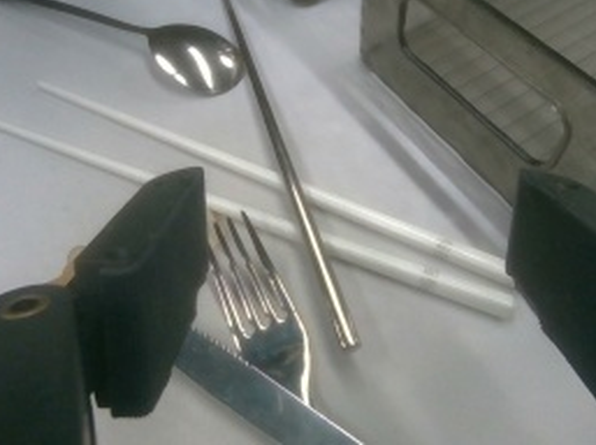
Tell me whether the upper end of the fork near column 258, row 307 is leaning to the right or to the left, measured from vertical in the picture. Left
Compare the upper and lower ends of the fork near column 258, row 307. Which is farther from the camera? Upper
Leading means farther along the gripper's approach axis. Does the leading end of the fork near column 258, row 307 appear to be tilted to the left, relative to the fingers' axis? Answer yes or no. Yes
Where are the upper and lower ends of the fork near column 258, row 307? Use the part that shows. column 216, row 217 and column 304, row 404
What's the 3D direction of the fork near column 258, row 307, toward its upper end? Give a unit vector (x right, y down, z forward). (-0.44, -0.75, 0.49)
